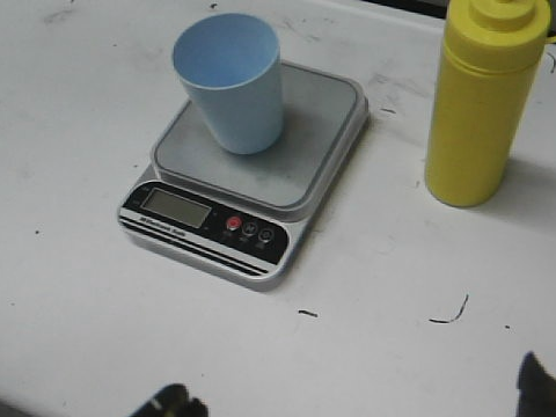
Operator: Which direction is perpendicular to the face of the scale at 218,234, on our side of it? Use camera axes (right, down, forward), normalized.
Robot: (-0.20, -0.47, -0.86)
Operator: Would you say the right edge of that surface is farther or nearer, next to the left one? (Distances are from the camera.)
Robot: Nearer.
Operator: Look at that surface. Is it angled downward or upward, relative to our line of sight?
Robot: Up.
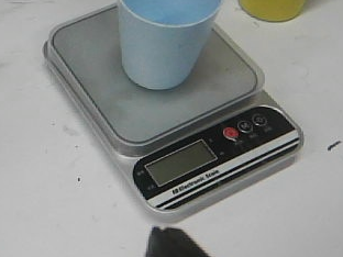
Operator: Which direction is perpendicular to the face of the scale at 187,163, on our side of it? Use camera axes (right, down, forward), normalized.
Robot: (0.21, -0.50, -0.84)
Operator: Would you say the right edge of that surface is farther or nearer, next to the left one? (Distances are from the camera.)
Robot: Farther.
